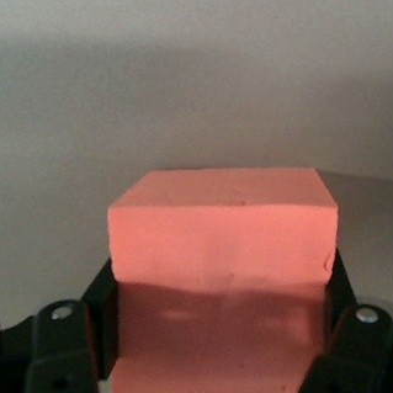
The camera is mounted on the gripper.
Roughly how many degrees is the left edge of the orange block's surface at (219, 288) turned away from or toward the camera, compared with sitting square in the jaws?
0 deg
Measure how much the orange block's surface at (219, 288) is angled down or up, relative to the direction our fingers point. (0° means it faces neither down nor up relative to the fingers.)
0 deg
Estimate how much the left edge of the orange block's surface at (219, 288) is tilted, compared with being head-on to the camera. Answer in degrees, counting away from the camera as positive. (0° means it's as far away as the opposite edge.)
5
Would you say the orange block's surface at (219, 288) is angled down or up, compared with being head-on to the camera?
down
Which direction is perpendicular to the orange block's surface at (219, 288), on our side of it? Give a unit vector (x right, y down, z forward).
[-0.12, 0.28, -0.95]
